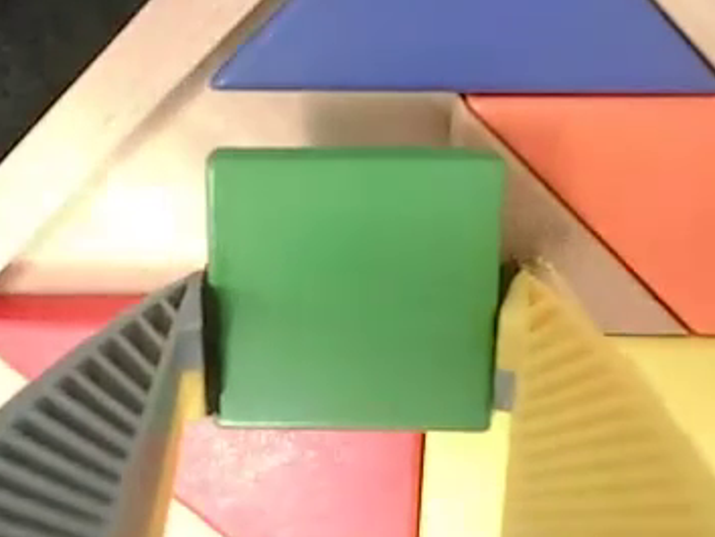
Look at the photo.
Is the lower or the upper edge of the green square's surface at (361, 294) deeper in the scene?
Lower
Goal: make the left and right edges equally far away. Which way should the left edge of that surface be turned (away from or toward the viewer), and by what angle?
Turn it toward the viewer by 1°
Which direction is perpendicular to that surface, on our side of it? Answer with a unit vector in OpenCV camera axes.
x=-0.01, y=0.31, z=-0.95
